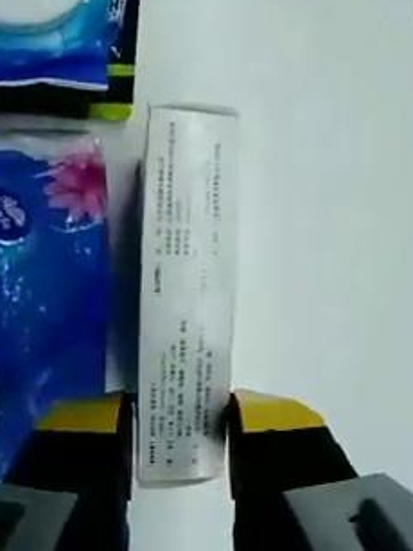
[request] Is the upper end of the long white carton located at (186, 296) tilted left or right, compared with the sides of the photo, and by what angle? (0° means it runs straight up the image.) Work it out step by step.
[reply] Ends: upper (192, 107); lower (178, 484)
Result: right by 2°
